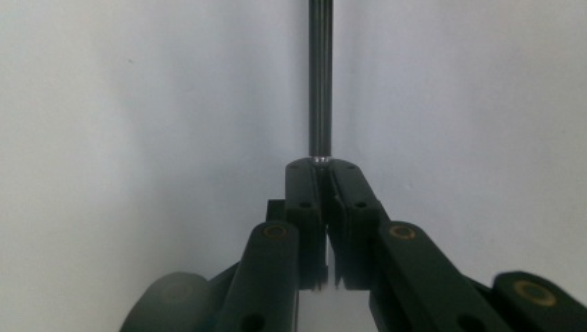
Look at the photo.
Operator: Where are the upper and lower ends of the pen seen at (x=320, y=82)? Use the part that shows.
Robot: (x=322, y=0) and (x=319, y=155)
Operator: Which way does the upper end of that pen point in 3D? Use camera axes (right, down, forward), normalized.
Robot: x=0.00, y=-0.99, z=-0.15
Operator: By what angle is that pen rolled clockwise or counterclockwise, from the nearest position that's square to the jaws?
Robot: 0°
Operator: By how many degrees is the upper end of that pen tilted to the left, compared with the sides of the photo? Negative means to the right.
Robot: -1
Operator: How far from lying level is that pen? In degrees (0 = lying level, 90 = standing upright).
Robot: 3°
